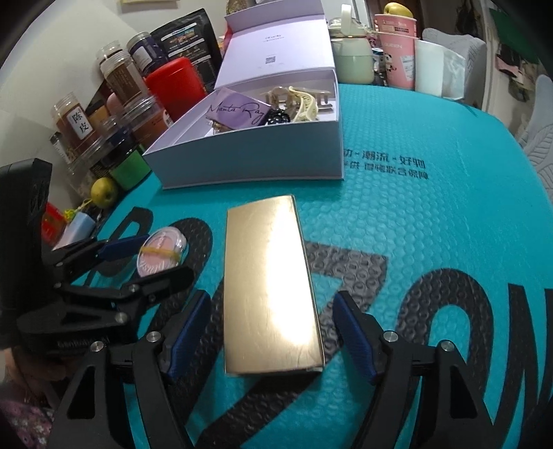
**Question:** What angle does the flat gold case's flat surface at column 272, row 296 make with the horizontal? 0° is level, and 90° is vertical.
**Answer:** 2 degrees

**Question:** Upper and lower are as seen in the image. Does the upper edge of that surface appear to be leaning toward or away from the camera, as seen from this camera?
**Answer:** away from the camera

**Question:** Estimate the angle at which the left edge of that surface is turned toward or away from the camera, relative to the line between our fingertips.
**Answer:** away from the camera by 13 degrees

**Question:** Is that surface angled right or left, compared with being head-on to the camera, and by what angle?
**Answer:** left by 13 degrees

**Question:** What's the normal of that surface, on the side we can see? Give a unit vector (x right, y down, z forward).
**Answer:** [-0.21, -0.61, -0.77]

